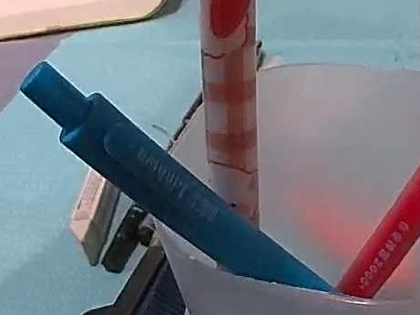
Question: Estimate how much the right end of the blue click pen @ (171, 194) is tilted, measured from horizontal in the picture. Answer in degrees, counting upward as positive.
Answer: -38

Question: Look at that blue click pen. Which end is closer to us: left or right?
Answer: left

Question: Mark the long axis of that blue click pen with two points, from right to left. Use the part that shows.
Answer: (323, 304) and (28, 73)

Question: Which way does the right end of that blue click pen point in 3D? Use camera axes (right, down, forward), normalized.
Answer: x=0.65, y=0.56, z=0.51

